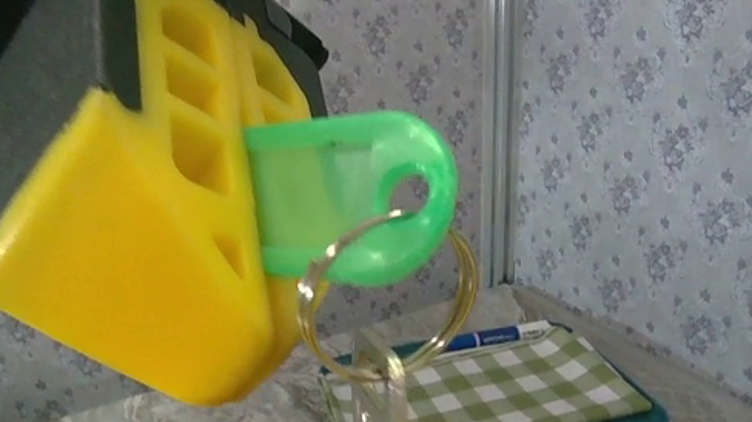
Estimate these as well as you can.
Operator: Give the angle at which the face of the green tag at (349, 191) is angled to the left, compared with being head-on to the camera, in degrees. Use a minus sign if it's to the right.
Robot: 39
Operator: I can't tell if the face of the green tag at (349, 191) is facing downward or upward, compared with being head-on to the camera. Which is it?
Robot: Upward
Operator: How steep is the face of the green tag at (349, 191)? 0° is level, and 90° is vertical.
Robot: 60 degrees
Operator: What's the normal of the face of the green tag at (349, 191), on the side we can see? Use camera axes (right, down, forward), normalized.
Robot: [-0.58, -0.20, -0.79]
